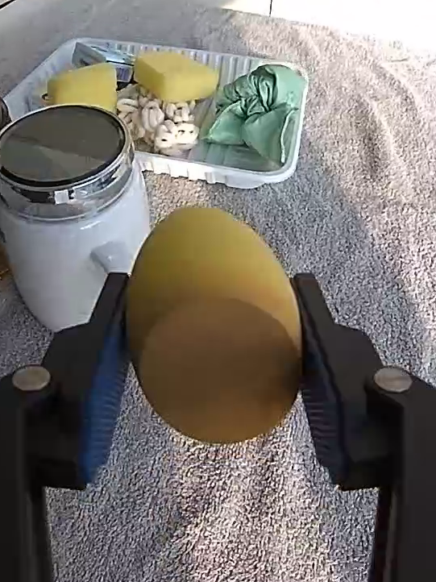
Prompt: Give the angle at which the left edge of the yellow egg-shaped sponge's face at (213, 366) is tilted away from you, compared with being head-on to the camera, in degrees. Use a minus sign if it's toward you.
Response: 2

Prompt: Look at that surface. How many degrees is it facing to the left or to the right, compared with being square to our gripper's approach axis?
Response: 2 degrees to the left

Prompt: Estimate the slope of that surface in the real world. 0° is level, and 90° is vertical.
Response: 60 degrees

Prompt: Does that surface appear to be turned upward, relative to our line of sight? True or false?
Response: False

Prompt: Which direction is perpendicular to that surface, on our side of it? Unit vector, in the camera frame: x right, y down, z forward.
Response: (-0.02, 0.39, -0.92)

